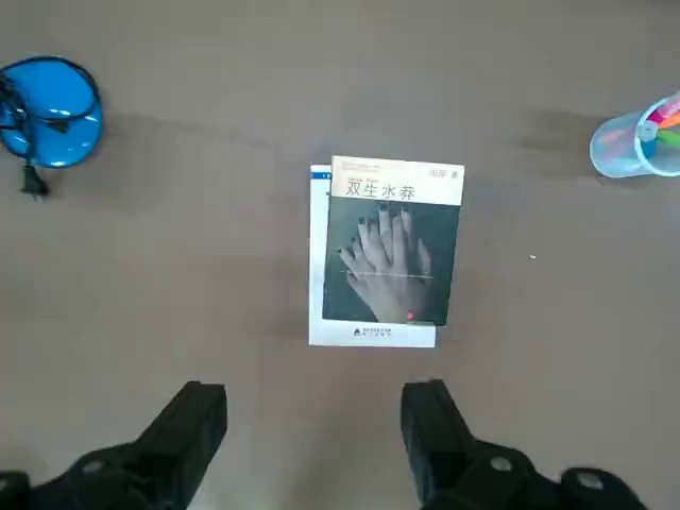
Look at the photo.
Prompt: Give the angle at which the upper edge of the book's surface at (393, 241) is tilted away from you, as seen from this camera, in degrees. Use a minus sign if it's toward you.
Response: -6

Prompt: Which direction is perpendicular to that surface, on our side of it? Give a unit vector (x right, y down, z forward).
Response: x=0.00, y=0.14, z=-0.99

